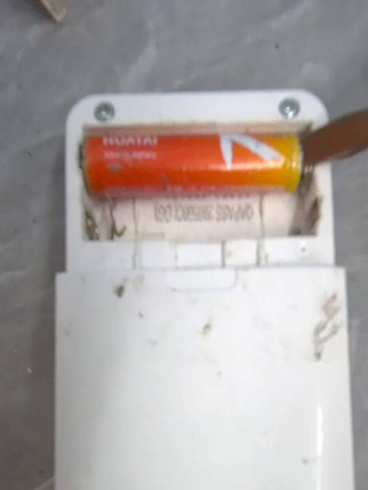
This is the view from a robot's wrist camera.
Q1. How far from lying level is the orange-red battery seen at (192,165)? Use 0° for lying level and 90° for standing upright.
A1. 12°

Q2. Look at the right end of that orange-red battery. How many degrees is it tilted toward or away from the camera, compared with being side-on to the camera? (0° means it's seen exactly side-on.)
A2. 1° toward the camera

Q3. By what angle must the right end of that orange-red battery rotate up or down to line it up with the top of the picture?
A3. 0°

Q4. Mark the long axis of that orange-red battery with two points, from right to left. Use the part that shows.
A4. (301,164) and (81,165)

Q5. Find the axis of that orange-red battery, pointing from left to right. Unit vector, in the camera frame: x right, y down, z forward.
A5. x=1.00, y=-0.02, z=-0.03

